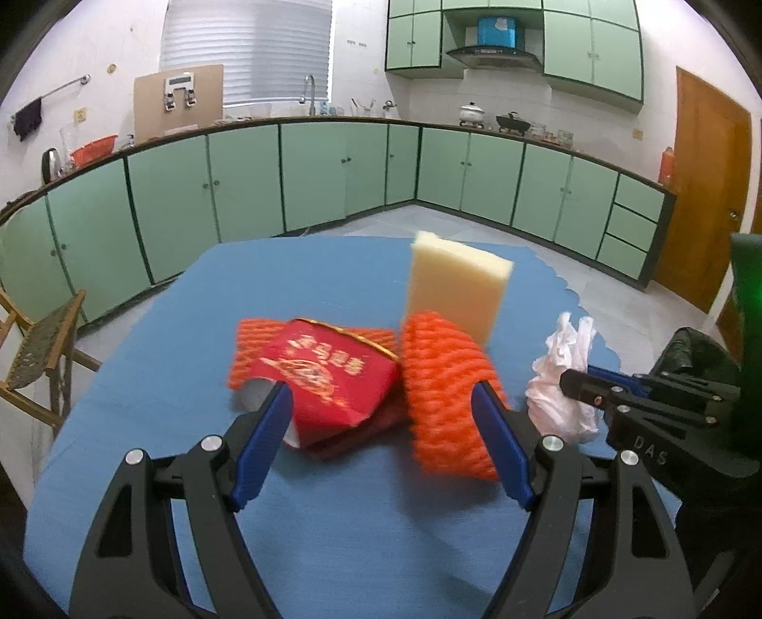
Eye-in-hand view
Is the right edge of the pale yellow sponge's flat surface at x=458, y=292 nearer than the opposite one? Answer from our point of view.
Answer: yes
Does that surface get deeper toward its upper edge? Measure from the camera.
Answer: no
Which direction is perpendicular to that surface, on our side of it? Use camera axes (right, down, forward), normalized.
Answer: [-0.53, 0.46, -0.71]
